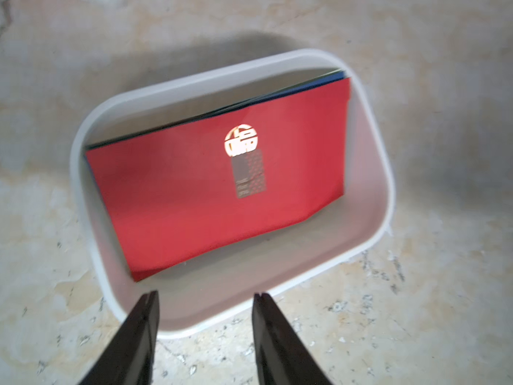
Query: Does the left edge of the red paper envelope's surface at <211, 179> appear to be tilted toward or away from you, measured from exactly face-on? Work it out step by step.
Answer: Normal (right, down, forward): x=0.42, y=0.37, z=-0.83
Result: Toward
